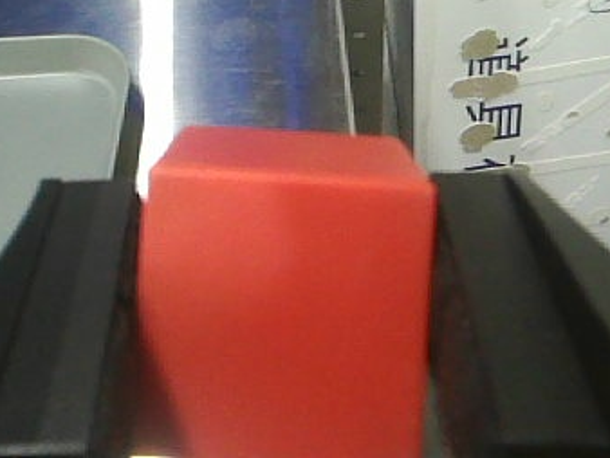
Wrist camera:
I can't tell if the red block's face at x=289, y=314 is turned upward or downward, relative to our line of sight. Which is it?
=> down
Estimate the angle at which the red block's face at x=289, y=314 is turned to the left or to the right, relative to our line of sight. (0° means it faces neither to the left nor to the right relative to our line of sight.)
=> right by 4 degrees
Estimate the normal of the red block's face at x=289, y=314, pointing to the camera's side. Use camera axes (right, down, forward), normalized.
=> [0.08, 0.40, -0.91]
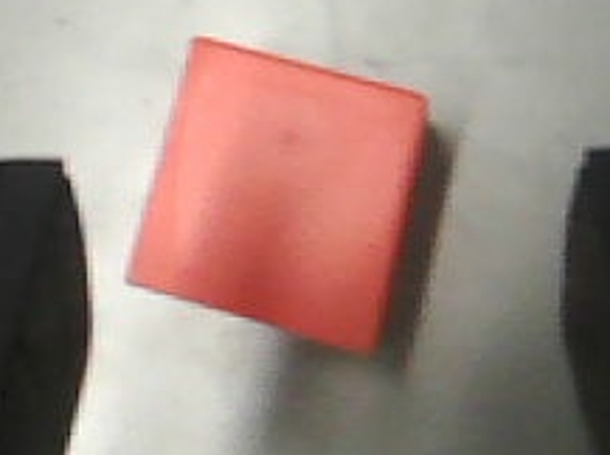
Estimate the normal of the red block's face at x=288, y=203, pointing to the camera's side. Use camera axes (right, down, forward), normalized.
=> [-0.06, -0.03, -1.00]
